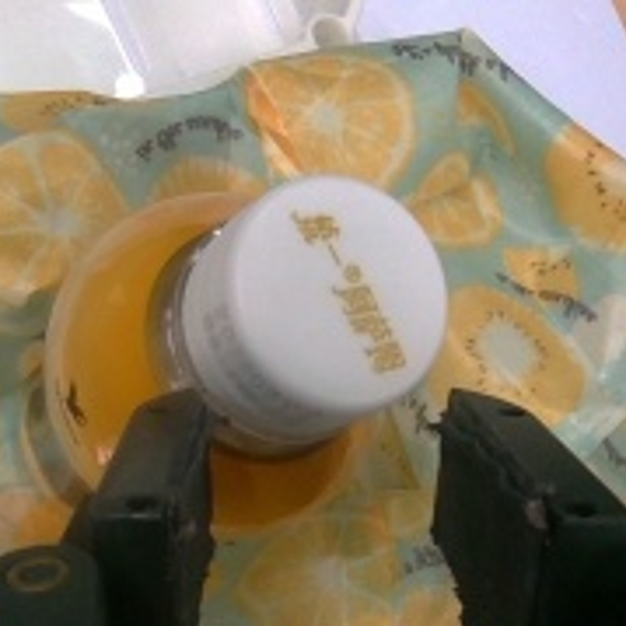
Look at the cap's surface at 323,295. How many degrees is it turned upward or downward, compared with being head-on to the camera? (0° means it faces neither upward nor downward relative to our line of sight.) up by 18°
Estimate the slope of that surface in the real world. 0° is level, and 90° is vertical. 9°
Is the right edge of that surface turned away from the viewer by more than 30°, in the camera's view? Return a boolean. false
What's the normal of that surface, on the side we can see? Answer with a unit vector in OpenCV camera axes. (0.25, -0.28, -0.93)
